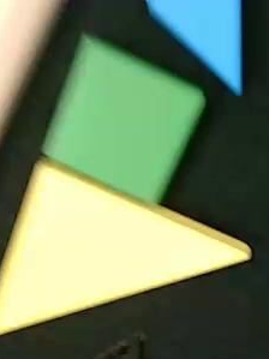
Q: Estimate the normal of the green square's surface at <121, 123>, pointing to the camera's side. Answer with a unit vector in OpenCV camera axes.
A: (-0.12, 0.35, -0.93)
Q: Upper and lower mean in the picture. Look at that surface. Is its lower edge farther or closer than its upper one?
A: farther
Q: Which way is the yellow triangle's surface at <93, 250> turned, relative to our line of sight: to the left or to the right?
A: left
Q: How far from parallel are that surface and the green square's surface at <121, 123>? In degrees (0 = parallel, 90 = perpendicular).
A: 1°
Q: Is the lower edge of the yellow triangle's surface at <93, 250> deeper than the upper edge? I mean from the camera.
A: yes
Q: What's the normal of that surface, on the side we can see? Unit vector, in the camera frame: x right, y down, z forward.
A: (-0.14, 0.34, -0.93)
